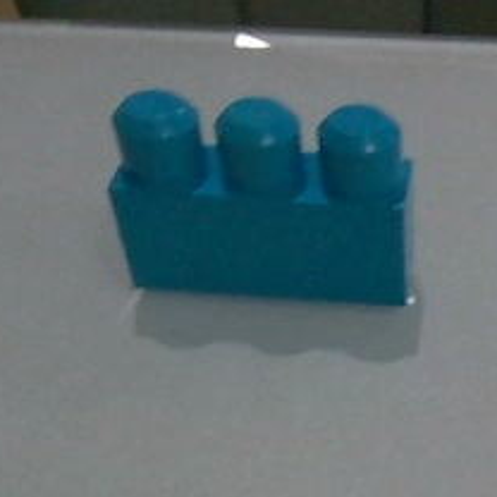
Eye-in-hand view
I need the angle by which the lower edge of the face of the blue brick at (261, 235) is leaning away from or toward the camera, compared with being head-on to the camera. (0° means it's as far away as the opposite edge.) 36° away
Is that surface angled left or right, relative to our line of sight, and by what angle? 12° left
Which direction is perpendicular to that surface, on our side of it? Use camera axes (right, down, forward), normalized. (-0.17, 0.59, -0.79)
